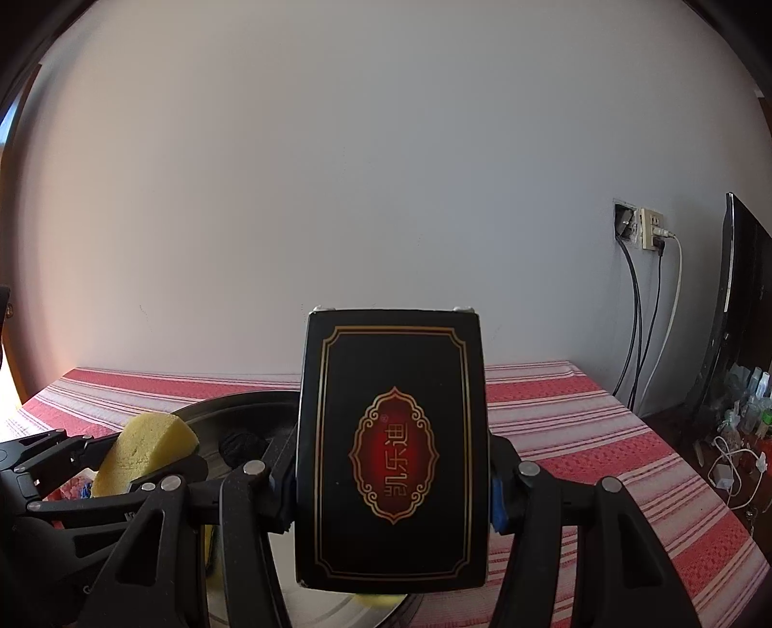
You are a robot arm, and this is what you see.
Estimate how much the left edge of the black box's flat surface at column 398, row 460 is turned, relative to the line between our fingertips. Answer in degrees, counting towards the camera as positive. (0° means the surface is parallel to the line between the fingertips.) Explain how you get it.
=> Normal (right, down, forward): x=0.00, y=-0.46, z=-0.89
Line between the fingertips: x=1.00, y=0.00, z=0.00
Result: 0
